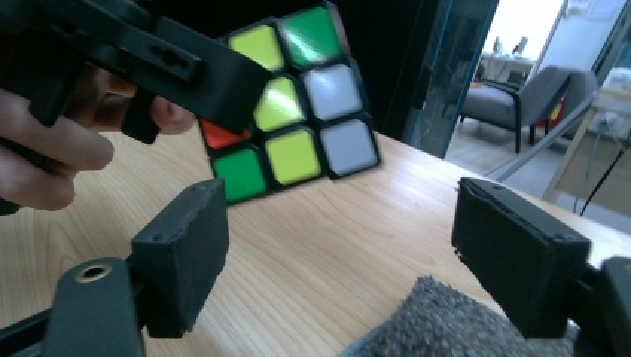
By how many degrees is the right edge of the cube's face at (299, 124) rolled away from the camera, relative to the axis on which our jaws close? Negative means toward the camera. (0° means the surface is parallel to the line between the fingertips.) -3
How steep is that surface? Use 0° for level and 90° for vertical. 72 deg
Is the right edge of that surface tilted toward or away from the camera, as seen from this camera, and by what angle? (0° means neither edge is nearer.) 5 deg toward
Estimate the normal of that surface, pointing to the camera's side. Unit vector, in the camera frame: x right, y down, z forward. [-0.04, 0.13, -0.99]
